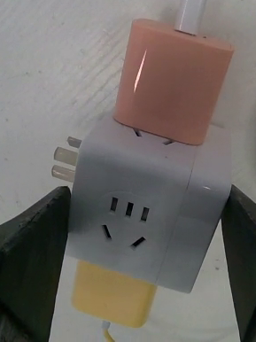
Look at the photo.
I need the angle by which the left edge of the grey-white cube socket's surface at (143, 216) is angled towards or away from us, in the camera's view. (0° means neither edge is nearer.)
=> 10° away
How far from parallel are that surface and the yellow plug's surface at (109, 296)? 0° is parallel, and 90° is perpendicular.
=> 1°
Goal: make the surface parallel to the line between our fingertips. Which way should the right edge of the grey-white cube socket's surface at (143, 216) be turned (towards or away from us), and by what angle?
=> turn it 6° away from us
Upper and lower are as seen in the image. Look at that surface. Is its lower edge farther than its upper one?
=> yes
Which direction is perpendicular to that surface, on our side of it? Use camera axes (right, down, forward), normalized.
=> x=-0.19, y=0.40, z=-0.90
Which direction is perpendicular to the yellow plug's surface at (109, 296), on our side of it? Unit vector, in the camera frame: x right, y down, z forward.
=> x=-0.19, y=0.42, z=-0.89
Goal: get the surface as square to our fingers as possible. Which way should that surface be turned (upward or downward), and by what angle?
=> turn it 30° down
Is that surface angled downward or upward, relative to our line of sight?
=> down
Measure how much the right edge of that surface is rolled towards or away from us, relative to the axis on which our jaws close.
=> 6° towards
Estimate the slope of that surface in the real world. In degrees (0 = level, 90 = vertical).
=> 3°
